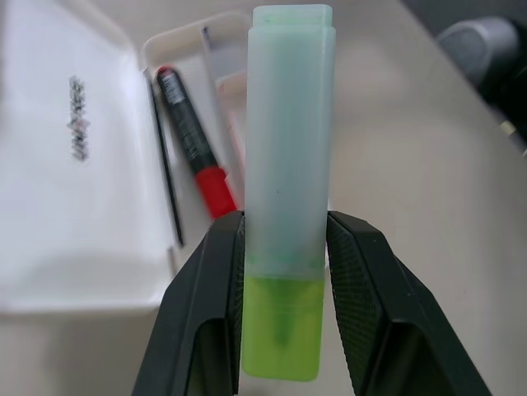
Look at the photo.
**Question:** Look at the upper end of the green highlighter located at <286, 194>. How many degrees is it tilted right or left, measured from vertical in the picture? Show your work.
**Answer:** Ends: upper <287, 5>; lower <285, 380>
Result: 0°

